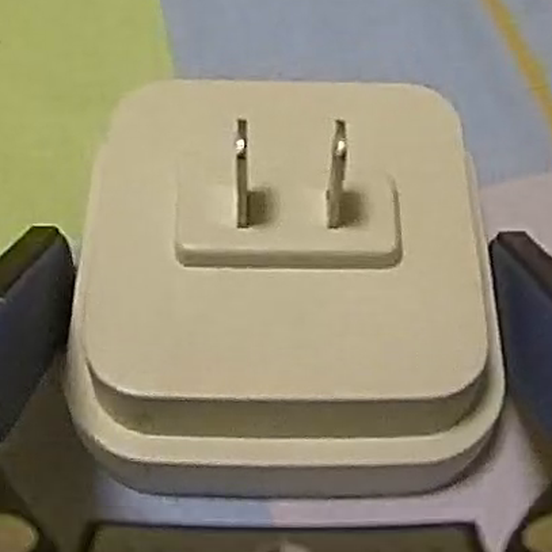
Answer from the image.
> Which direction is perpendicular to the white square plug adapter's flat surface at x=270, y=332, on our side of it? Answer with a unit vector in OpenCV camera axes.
(0.01, -0.48, -0.88)
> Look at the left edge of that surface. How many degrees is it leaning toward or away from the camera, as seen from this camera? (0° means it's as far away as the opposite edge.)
0°
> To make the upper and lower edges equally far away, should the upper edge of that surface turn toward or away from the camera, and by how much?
turn it toward the camera by 26°
